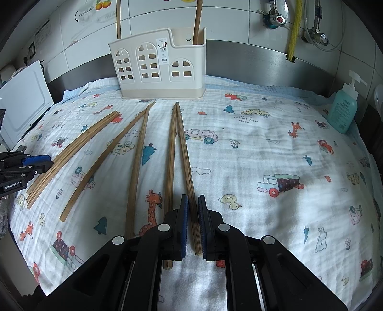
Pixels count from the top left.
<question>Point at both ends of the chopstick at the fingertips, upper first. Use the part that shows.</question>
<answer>(177, 101) and (200, 254)</answer>
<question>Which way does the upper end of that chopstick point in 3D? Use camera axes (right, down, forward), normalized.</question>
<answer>[-0.13, -0.73, 0.67]</answer>
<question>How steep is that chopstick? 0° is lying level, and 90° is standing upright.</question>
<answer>1 degree.</answer>
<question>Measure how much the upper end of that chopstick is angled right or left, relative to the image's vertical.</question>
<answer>8 degrees left.</answer>
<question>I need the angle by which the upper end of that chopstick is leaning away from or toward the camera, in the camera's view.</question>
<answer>46 degrees away.</answer>
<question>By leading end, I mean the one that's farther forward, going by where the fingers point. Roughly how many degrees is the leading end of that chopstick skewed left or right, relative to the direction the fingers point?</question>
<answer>9 degrees left.</answer>
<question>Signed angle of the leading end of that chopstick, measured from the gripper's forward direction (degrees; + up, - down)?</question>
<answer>35</answer>
